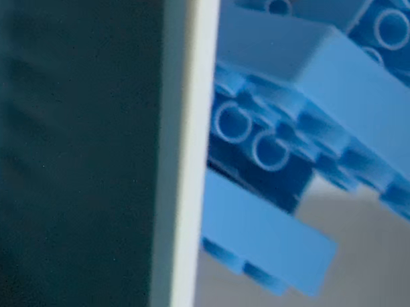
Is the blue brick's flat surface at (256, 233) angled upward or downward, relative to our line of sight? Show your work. Normal (right, down, forward): x=0.66, y=0.35, z=-0.66
Result: downward
